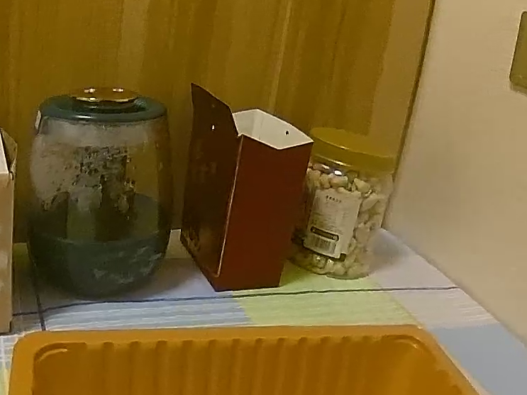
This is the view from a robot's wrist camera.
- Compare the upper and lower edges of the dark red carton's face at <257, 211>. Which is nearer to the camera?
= upper
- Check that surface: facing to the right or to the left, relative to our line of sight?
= right
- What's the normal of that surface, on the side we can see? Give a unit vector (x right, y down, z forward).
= [0.37, 0.39, -0.84]
